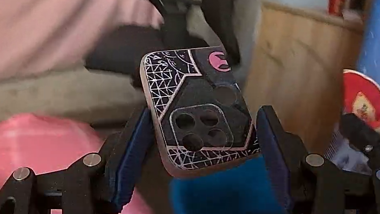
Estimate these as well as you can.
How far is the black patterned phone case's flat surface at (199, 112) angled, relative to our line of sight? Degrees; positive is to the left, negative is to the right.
-10
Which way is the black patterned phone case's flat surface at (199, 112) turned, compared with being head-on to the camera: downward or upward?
Up
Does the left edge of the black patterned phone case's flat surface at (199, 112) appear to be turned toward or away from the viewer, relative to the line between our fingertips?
Toward
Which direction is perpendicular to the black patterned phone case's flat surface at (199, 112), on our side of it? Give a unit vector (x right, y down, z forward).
(0.12, -0.42, -0.90)
